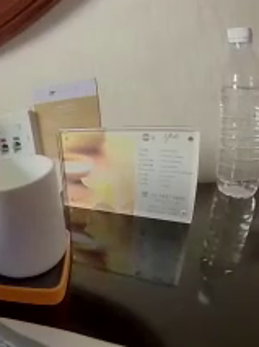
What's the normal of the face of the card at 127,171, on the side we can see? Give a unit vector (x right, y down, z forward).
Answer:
x=-0.20, y=0.35, z=-0.91
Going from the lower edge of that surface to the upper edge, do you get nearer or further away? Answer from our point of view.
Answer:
nearer
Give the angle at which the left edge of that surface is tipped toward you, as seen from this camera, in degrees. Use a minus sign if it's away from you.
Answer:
-12
